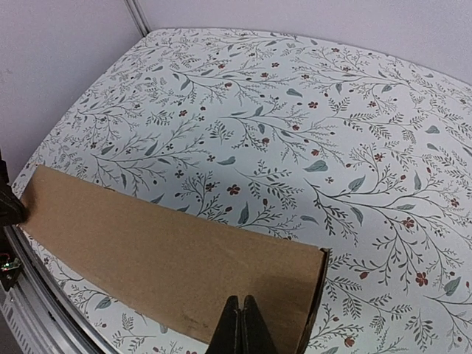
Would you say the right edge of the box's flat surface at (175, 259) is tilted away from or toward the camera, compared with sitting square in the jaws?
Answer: Toward
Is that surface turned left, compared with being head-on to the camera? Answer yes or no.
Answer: Yes
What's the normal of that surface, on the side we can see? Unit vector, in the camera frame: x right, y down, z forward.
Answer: x=-0.18, y=-0.55, z=-0.82
